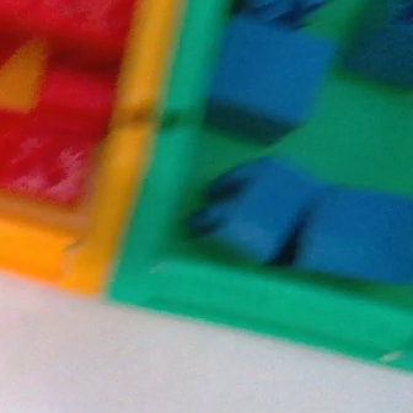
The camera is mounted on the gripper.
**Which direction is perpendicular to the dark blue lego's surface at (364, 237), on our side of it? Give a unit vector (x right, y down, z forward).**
[0.28, -0.06, -0.96]

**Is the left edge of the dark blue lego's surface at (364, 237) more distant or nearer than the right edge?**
Nearer

